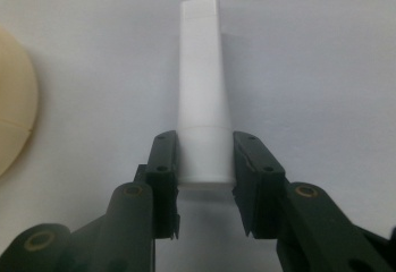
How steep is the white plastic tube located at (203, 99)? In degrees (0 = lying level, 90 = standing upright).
2 degrees
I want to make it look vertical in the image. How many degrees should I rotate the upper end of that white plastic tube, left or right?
turn it right by 3 degrees
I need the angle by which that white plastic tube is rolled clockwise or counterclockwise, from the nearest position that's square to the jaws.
counterclockwise by 2 degrees
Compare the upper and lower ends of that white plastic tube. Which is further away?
upper
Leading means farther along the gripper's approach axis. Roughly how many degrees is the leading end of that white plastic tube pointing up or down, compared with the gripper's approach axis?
up by 57 degrees
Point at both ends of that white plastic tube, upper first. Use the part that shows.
(198, 0) and (208, 188)
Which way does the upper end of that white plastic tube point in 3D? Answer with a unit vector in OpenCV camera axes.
[-0.04, -0.96, 0.26]
